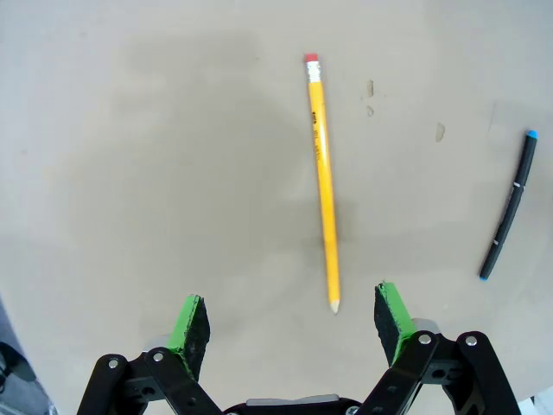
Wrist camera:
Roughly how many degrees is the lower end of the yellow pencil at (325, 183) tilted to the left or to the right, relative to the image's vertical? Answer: 5 degrees right
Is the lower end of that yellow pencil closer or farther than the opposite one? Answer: Farther
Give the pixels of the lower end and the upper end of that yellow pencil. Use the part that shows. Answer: (334, 313) and (310, 53)
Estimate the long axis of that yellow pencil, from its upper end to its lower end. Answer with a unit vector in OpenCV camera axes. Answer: [0.13, 0.94, 0.33]
